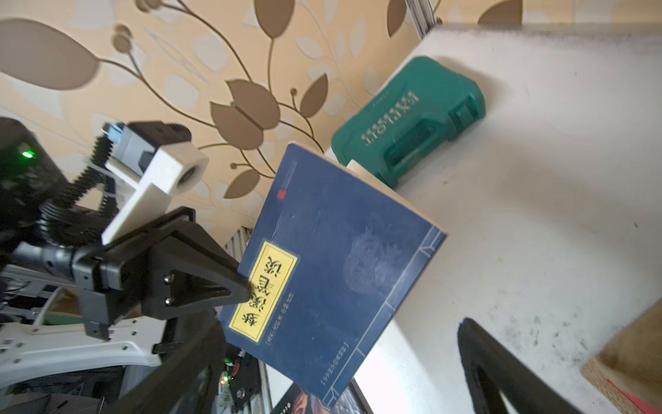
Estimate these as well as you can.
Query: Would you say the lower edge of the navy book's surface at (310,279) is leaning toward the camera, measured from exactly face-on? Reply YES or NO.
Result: NO
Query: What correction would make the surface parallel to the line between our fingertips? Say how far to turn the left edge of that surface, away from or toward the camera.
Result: Turn it 10° toward the camera
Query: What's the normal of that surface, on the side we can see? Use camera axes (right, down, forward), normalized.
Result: (-0.21, 0.19, -0.96)
